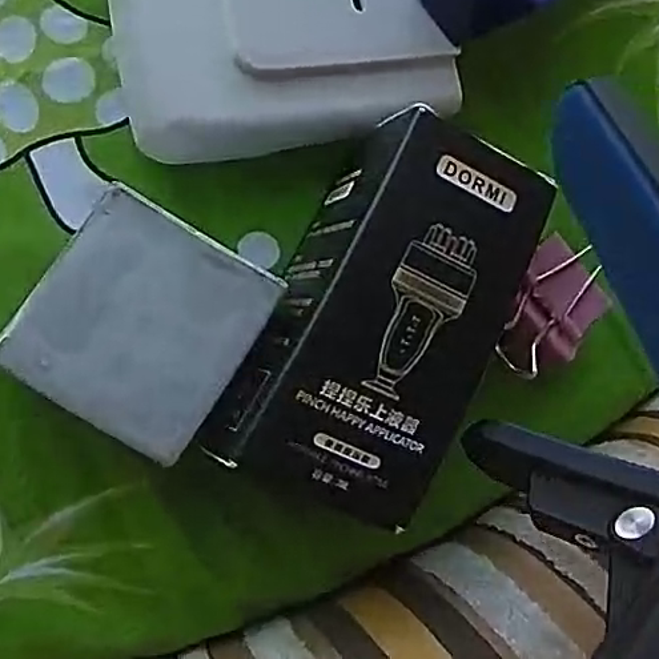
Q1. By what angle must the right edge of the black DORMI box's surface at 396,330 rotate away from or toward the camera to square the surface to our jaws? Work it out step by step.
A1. Normal (right, down, forward): (0.33, 0.01, -0.94)
Line between the fingertips: (0.99, -0.03, 0.11)
Result: turn it toward the camera by 13 degrees

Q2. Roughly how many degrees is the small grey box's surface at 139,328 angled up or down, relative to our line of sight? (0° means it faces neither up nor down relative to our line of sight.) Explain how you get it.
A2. Normal (right, down, forward): (0.30, 0.07, -0.95)
Result: down by 5 degrees

